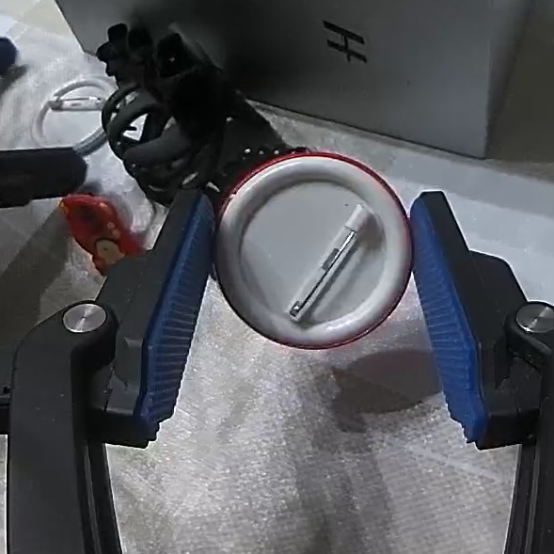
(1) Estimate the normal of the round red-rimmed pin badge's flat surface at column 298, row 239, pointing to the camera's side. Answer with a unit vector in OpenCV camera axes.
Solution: [-0.15, 0.07, -0.99]
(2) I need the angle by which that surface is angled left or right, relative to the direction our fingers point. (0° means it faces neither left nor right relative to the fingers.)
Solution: left by 6 deg
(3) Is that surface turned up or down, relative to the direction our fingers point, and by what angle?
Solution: up by 33 deg
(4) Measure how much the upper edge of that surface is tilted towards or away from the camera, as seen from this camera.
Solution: 0 deg
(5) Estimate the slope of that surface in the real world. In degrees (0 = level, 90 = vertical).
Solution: 29 deg
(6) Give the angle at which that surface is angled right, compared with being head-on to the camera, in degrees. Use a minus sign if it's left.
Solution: -7
